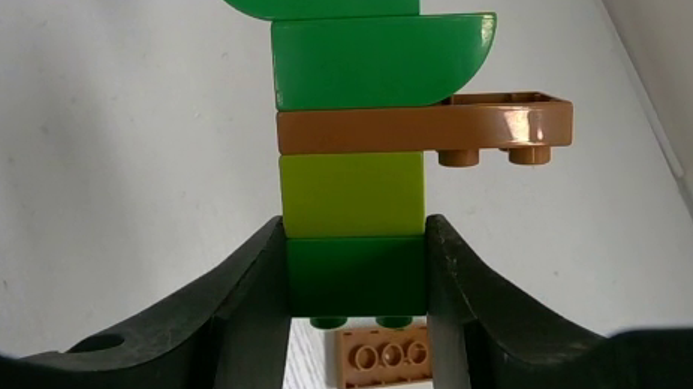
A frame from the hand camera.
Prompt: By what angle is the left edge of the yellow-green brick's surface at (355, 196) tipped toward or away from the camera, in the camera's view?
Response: Away by 4 degrees.

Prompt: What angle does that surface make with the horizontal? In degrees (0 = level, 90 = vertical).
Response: 39 degrees.

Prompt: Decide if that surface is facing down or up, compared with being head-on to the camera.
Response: Down.

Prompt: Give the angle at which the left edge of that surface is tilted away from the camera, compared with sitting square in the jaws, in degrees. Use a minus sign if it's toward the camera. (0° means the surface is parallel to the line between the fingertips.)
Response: 2

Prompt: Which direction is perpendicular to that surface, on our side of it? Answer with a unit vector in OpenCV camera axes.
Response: (-0.09, 0.25, -0.96)

